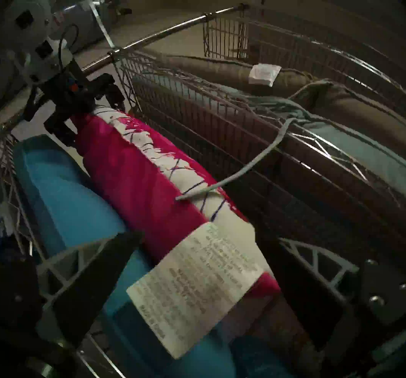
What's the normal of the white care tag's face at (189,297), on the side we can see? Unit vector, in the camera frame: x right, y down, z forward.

x=-0.11, y=-0.54, z=-0.83

